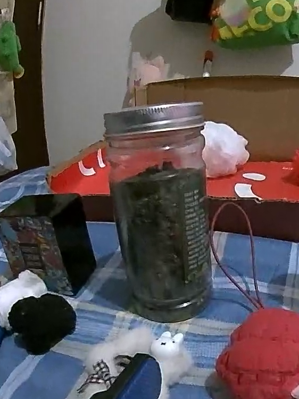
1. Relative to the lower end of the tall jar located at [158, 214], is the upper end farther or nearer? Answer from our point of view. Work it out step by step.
Ends: upper [146, 105]; lower [179, 321]
Axis, lower to upper (right, down, forward): (-0.16, -0.94, -0.30)
Result: Nearer.
